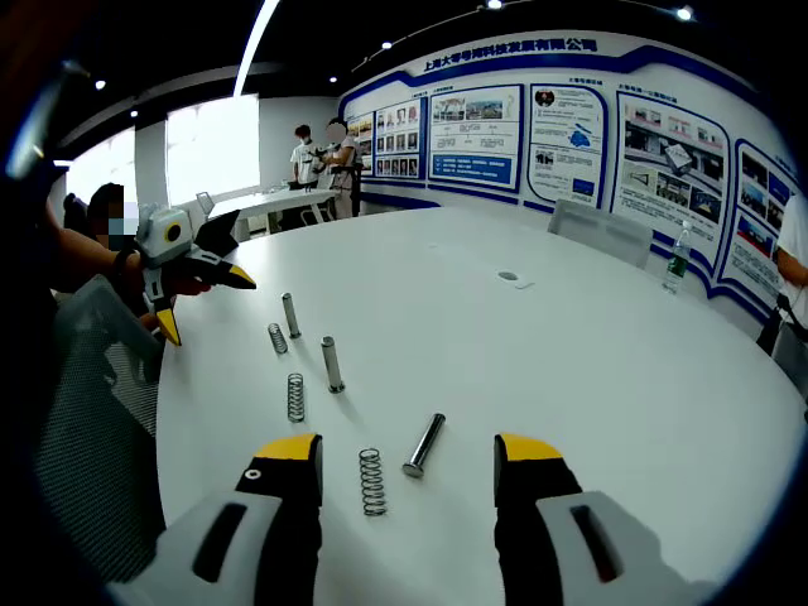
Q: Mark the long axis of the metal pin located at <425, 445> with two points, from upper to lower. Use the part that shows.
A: <440, 413> and <409, 475>
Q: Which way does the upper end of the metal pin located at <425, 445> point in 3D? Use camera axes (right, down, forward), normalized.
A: [0.41, -0.35, 0.84]
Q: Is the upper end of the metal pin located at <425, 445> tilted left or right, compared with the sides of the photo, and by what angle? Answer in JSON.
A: {"direction": "right", "degrees": 27}
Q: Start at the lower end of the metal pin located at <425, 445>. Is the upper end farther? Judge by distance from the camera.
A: Yes
